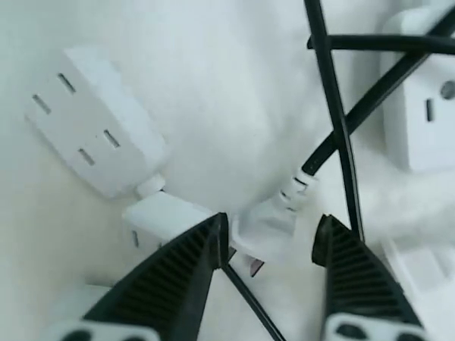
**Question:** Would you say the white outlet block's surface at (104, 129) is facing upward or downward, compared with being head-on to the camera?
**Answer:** down

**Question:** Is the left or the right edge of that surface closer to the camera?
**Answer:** right

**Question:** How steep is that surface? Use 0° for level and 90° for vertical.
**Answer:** 3°

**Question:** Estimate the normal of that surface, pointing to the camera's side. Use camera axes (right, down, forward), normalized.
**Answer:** [-0.14, 0.33, -0.93]

